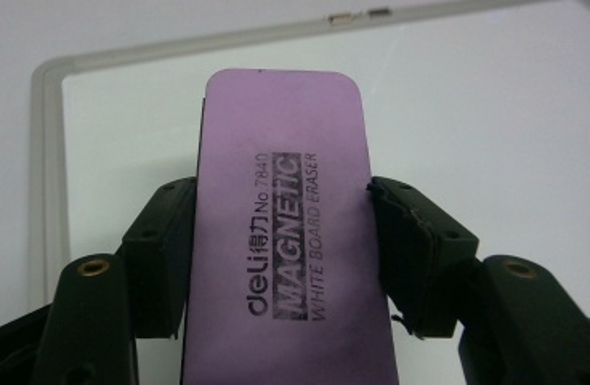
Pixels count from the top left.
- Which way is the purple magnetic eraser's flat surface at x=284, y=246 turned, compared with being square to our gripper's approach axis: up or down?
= up
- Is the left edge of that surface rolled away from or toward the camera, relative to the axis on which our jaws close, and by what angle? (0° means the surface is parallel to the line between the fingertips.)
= 2° toward
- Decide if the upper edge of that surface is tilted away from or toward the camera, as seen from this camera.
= away
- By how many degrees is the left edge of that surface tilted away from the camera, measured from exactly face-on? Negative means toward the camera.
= -7
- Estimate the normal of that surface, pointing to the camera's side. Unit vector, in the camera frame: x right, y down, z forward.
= x=0.15, y=-0.40, z=-0.90
